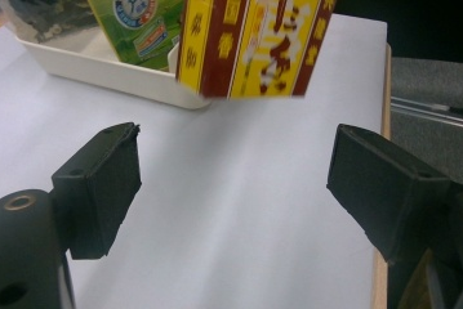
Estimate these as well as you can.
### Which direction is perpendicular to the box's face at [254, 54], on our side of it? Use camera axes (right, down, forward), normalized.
(0.51, 0.45, -0.74)

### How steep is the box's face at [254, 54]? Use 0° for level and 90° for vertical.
70 deg

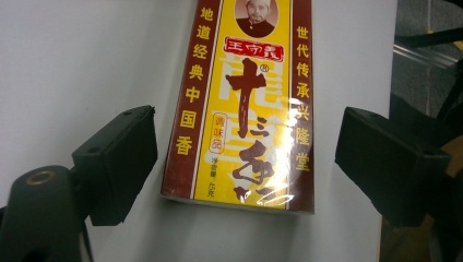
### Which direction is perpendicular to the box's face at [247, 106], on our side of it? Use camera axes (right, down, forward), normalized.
(0.15, -0.32, -0.94)

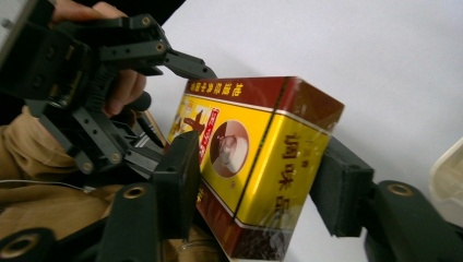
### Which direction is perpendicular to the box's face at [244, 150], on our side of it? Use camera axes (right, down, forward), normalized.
(-0.83, -0.20, -0.52)

